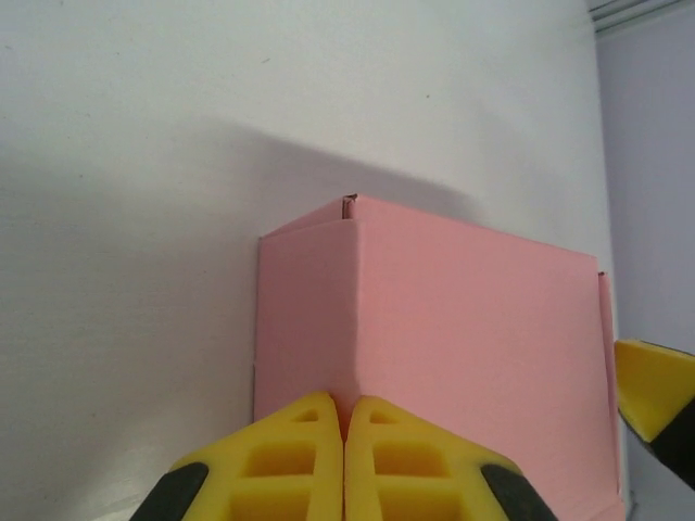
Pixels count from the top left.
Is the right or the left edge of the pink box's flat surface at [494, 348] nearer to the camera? the left edge
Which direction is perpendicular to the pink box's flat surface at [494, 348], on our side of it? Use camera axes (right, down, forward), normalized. (0.66, -0.10, -0.75)
